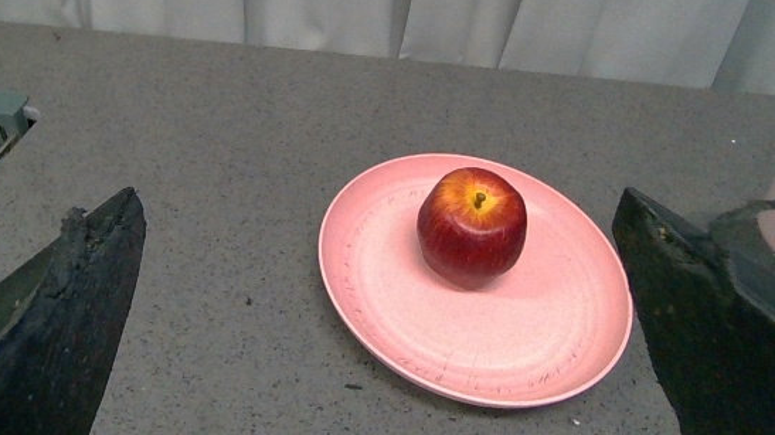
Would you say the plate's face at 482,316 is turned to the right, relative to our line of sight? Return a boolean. true
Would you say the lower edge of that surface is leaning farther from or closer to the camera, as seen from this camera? closer to the camera
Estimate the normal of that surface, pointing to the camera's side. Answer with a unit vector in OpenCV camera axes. [0.12, -0.66, -0.74]
